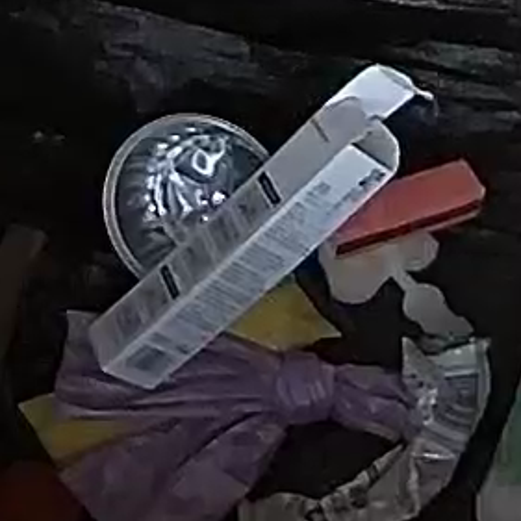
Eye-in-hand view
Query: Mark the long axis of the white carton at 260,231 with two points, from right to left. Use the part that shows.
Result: 410,82 and 104,371
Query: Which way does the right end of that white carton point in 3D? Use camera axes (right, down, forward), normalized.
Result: [0.68, -0.67, -0.31]
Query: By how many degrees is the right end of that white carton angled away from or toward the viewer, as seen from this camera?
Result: 17° toward.
